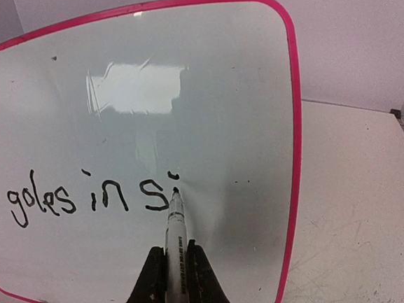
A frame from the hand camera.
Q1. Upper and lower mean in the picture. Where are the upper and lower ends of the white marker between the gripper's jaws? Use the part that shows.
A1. x=177, y=187 and x=175, y=302

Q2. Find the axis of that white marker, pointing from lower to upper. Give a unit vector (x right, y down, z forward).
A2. [-0.10, -0.24, 0.97]

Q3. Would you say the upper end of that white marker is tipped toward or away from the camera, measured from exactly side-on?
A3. Away.

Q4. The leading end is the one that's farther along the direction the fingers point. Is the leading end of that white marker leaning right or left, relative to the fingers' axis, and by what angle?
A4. Right by 1 degree.

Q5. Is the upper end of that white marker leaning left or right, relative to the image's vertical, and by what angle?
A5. Right by 1 degree.

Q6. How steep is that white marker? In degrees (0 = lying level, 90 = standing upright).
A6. 30 degrees.

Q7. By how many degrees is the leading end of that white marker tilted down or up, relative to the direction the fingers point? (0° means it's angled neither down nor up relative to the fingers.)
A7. Down by 16 degrees.

